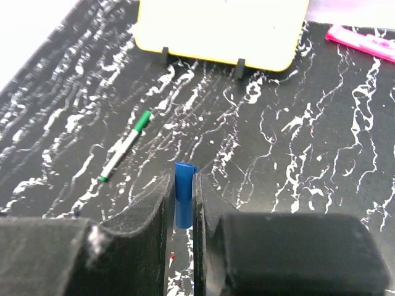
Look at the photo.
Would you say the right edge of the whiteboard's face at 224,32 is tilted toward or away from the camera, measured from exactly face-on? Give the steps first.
Normal (right, down, forward): (-0.39, 0.08, -0.92)
Result: Toward
